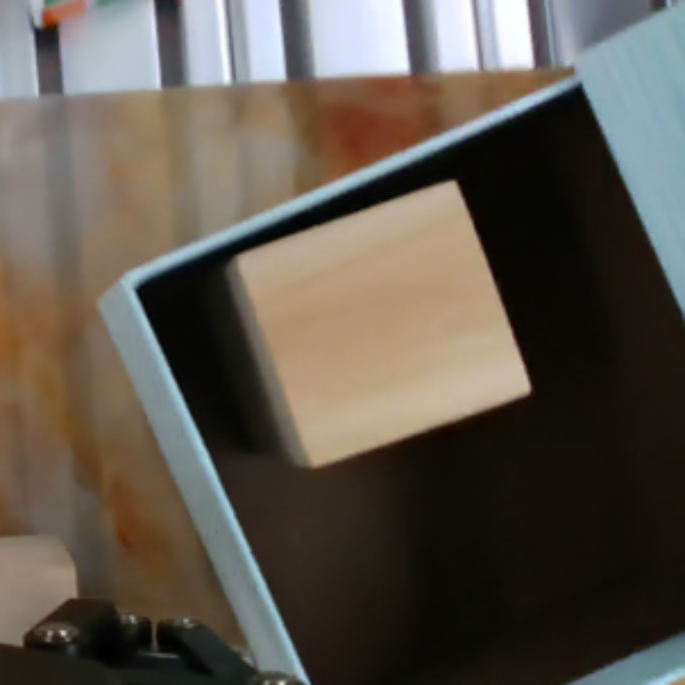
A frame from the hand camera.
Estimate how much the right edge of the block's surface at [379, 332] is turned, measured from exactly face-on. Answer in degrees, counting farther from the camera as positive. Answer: 20
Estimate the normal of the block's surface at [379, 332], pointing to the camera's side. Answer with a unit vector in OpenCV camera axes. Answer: (0.30, -0.03, -0.95)
